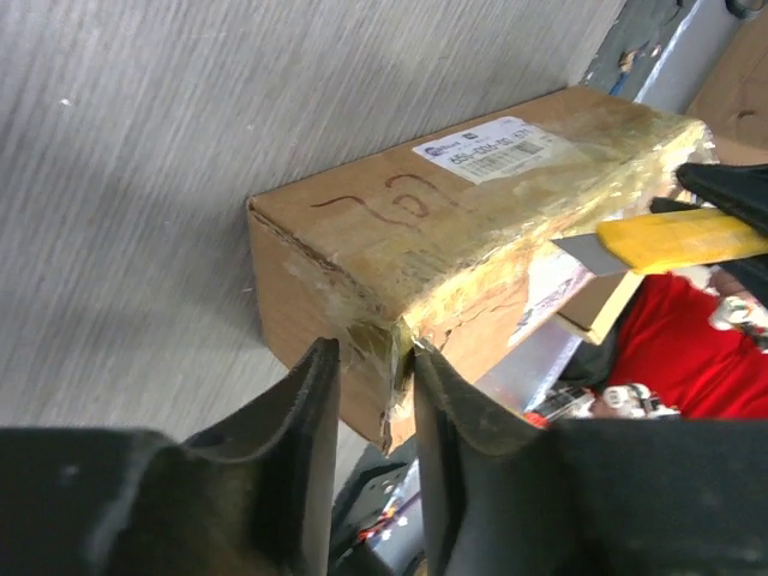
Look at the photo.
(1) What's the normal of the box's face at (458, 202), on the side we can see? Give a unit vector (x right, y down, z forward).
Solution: (0.07, -0.76, -0.65)
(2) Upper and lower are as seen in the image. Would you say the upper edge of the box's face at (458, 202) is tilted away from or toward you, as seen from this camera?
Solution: away from me
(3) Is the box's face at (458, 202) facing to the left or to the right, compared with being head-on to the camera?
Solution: to the right
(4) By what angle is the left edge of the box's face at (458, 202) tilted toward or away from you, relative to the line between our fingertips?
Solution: 4° toward me
